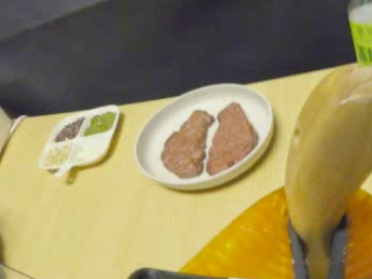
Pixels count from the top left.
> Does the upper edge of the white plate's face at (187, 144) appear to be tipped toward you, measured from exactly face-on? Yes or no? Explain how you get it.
Normal (right, down, forward): (-0.44, -0.67, -0.60)
Result: no
